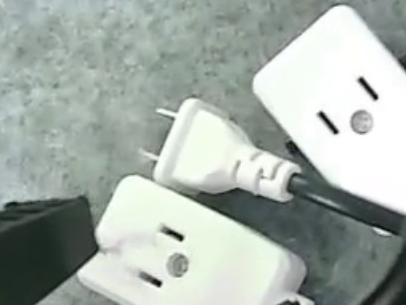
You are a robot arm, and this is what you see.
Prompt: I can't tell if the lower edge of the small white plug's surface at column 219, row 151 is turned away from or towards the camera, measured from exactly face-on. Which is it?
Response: Towards

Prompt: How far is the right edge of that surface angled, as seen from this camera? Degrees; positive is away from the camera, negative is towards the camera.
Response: -39

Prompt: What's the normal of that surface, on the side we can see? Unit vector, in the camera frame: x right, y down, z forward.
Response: x=-0.62, y=-0.30, z=-0.73

